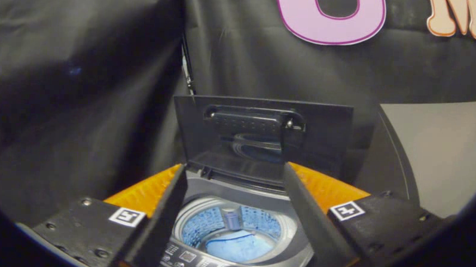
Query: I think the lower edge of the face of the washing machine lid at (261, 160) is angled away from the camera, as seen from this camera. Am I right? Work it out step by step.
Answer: Normal (right, down, forward): x=-0.40, y=0.47, z=-0.79
Result: yes
